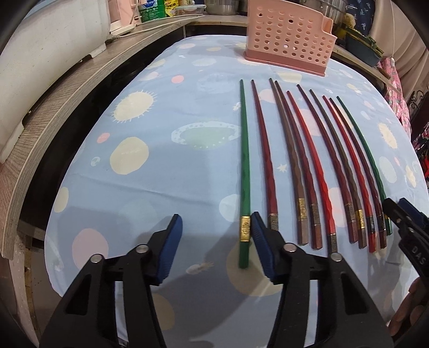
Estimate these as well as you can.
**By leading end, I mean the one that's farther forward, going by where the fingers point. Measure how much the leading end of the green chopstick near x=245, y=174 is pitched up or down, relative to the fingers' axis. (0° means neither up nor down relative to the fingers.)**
Up by 46°

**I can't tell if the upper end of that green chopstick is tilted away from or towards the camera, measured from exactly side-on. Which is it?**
Away from the camera

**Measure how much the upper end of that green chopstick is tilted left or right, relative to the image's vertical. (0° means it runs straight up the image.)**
Left by 1°

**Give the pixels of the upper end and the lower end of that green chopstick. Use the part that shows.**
x=241, y=79 and x=242, y=268

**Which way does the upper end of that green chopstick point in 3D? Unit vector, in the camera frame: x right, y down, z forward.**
x=0.08, y=-0.88, z=0.47

